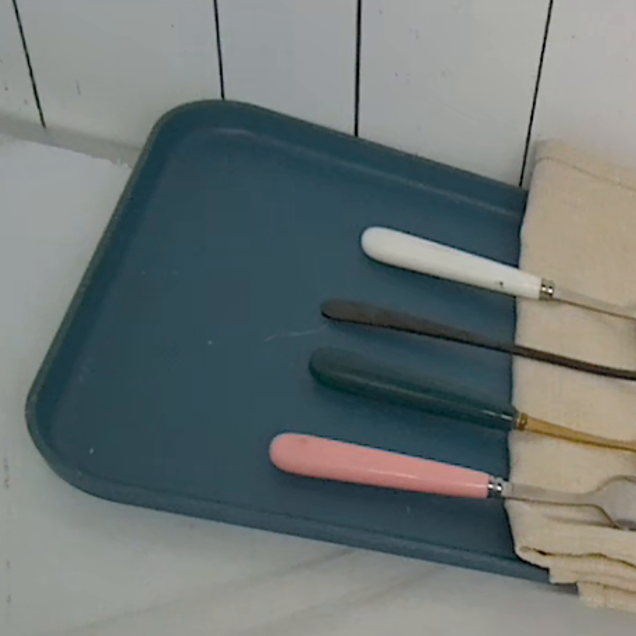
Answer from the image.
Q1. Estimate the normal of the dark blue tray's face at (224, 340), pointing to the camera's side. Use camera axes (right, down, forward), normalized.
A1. [0.02, -0.74, -0.68]

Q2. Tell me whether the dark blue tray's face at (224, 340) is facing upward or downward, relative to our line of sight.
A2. up

